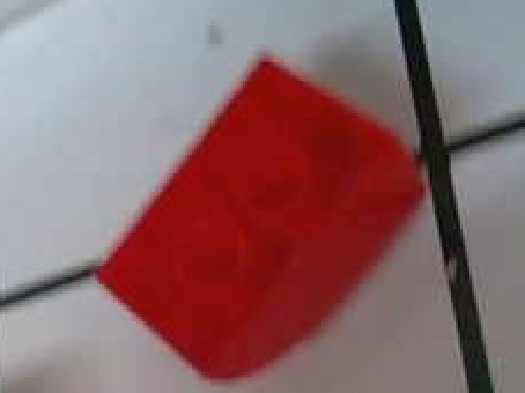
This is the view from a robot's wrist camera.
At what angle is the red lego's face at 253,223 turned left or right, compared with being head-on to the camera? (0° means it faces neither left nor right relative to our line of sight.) Left by 25 degrees.
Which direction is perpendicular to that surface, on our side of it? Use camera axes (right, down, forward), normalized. [-0.39, -0.40, -0.83]
